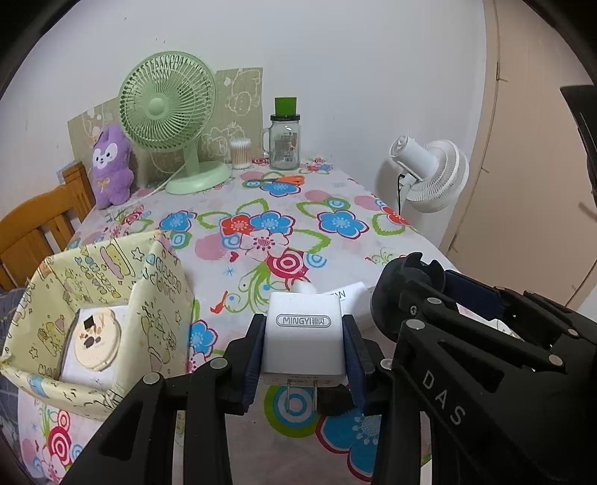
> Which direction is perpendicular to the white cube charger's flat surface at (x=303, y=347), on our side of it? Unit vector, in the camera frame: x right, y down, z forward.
(0.03, -0.68, -0.73)
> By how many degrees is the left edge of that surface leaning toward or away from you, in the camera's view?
3 degrees toward me
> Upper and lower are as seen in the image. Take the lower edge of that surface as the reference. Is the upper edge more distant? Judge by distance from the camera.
yes
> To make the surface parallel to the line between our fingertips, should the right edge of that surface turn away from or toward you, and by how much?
turn it 2 degrees toward me
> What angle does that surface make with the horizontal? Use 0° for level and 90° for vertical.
9 degrees
